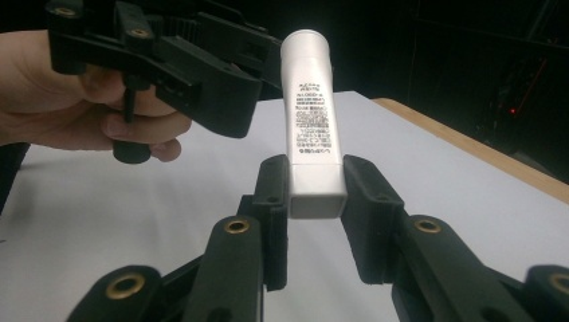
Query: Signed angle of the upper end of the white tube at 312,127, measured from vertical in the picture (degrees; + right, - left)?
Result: -4
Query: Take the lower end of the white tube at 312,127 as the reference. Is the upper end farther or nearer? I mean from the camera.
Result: Farther.
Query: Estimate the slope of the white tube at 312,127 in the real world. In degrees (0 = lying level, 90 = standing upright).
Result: 24°.
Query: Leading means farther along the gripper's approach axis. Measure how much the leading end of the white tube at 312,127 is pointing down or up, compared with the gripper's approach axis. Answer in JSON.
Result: {"direction": "up", "degrees": 38}
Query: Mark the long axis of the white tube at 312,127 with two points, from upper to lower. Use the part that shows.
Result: 305,29 and 318,218
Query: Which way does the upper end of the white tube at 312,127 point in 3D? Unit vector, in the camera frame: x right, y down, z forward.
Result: [0.00, -0.83, 0.56]
